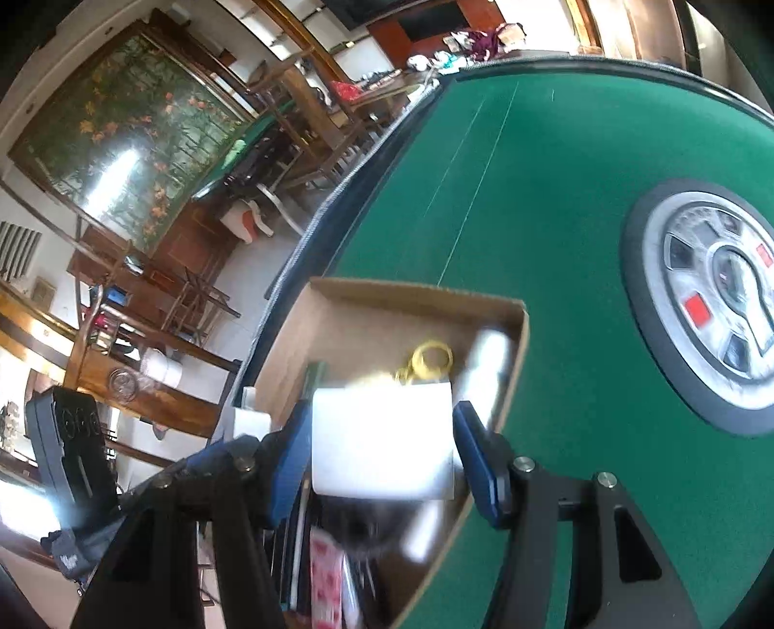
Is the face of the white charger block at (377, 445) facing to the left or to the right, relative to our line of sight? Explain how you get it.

Normal (right, down, forward): (-0.17, -0.41, -0.90)
Result: to the left

